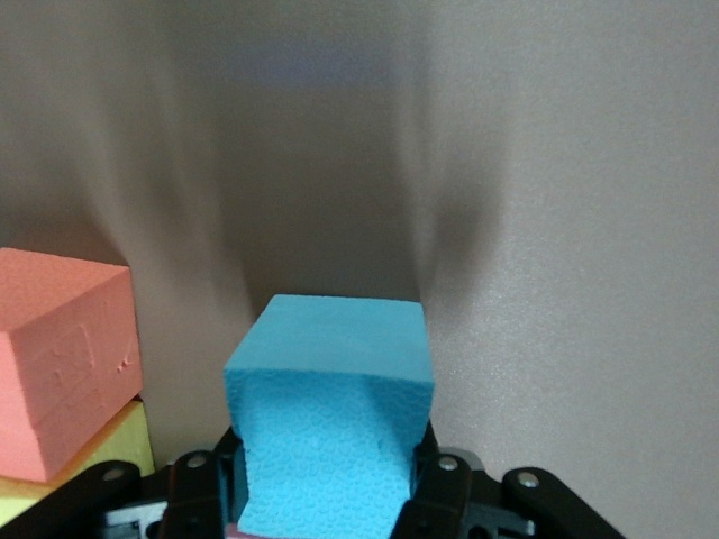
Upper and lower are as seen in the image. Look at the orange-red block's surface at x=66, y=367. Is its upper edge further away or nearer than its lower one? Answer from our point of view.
nearer

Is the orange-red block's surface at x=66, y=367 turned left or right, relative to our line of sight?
right

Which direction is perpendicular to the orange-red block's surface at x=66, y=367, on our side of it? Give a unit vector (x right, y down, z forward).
x=0.99, y=0.12, z=-0.12

